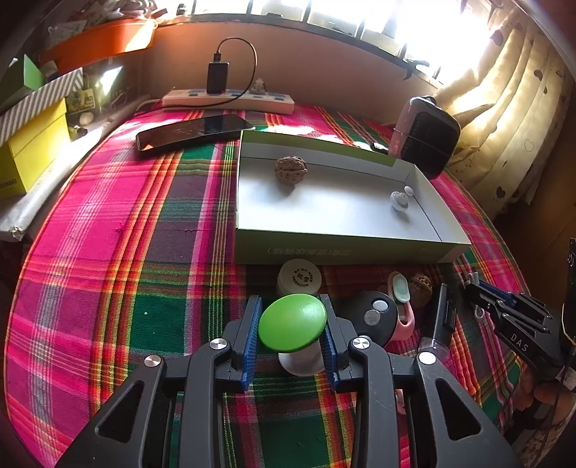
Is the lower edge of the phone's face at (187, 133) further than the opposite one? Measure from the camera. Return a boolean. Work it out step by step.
Normal (right, down, forward): x=0.21, y=-0.65, z=-0.73
Result: false
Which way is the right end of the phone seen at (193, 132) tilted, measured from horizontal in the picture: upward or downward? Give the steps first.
Ends: right (251, 123); left (136, 147)
Result: up
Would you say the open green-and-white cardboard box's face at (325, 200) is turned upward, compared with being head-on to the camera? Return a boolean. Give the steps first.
Normal (right, down, forward): x=0.22, y=-0.63, z=-0.74
Result: true
